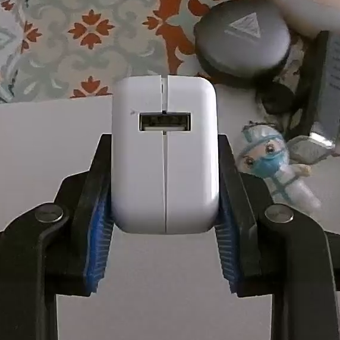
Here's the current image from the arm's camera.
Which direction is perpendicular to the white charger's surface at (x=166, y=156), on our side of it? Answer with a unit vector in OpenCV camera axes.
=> [0.03, -0.13, -0.99]
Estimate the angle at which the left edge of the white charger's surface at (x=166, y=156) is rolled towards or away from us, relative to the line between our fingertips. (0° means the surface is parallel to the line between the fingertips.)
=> 0 deg
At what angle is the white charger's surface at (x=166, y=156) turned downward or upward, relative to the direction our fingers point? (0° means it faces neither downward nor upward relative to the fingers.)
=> 41 deg upward
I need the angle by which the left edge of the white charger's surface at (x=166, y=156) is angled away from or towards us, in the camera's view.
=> 1 deg towards us
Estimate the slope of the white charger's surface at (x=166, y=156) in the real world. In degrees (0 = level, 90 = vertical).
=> 10 deg
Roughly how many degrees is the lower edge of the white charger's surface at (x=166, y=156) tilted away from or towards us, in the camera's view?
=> 10 deg towards us
